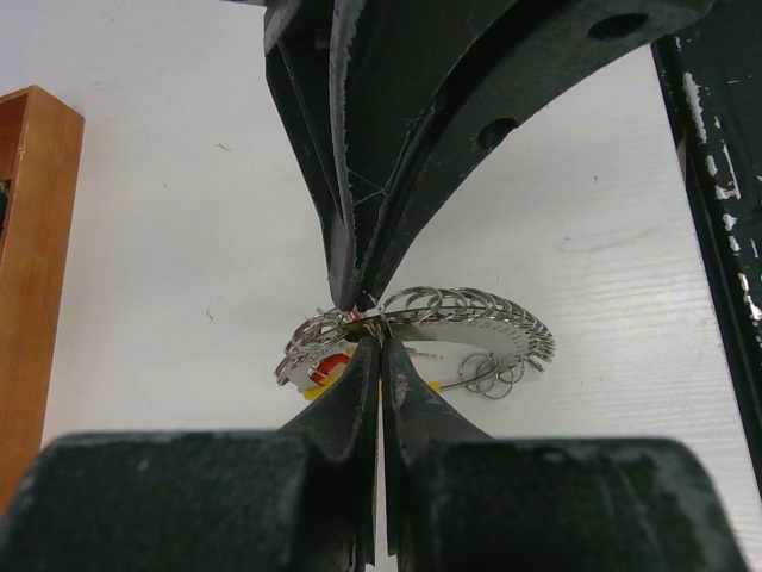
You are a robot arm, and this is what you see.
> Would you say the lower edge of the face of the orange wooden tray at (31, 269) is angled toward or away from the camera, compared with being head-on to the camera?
toward the camera
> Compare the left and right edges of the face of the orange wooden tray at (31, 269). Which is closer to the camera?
the left edge
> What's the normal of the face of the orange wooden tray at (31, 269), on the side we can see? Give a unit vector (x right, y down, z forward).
[0.95, -0.17, -0.26]
